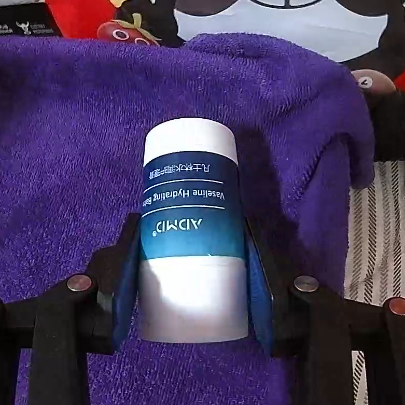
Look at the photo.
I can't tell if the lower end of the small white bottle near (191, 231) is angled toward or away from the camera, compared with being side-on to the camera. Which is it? Toward the camera
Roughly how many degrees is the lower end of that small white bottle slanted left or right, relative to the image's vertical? Right by 2 degrees
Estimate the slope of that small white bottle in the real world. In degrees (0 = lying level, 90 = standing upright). 5 degrees
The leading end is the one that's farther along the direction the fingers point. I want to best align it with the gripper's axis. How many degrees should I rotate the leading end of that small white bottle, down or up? Turn it down by 45 degrees
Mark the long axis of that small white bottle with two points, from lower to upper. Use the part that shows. (194, 343) and (188, 117)
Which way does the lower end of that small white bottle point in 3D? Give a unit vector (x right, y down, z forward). x=0.04, y=0.94, z=-0.34
